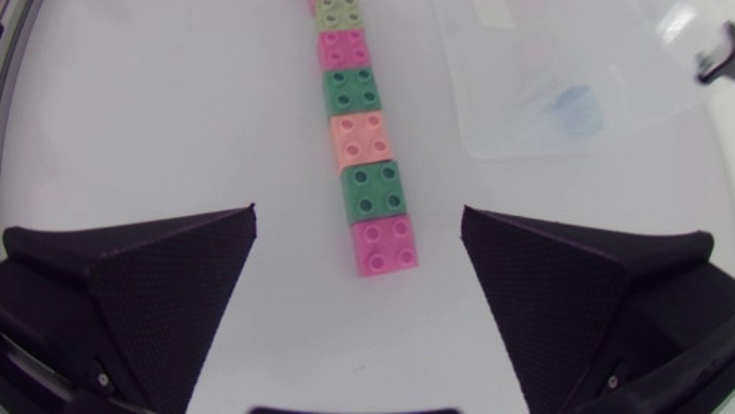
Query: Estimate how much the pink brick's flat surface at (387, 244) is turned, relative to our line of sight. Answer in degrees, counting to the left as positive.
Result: -13
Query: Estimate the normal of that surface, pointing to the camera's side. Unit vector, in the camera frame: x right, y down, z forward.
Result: [0.16, -0.15, -0.98]
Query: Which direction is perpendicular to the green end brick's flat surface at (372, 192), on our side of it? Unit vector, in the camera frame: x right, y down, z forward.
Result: [0.16, -0.16, -0.97]
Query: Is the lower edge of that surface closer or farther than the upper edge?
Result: closer
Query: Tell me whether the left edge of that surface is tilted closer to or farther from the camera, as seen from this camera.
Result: closer
